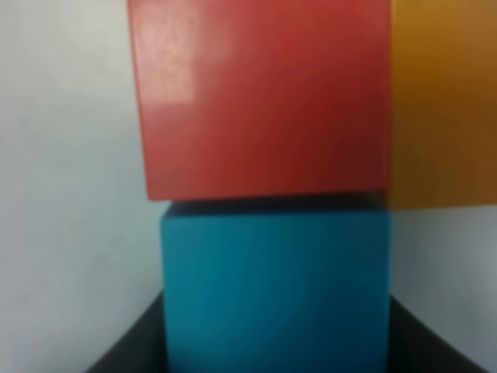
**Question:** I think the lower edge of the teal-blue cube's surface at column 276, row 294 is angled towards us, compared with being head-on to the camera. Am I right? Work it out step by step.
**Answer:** Normal (right, down, forward): x=-0.02, y=0.22, z=-0.98
Result: no

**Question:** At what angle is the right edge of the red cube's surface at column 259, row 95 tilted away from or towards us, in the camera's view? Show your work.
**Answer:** Normal (right, down, forward): x=0.00, y=0.20, z=-0.98
Result: away from us by 1°

